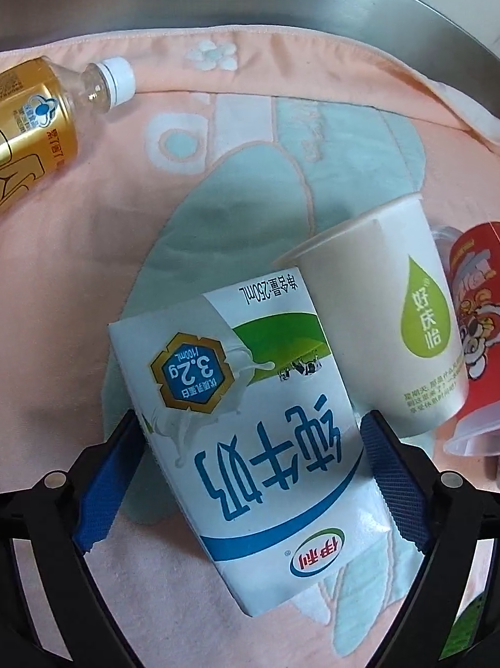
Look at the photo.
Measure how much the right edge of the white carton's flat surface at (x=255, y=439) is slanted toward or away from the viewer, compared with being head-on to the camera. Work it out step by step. Normal (right, down, forward): [0.27, -0.19, -0.94]
Result: 17 deg away.
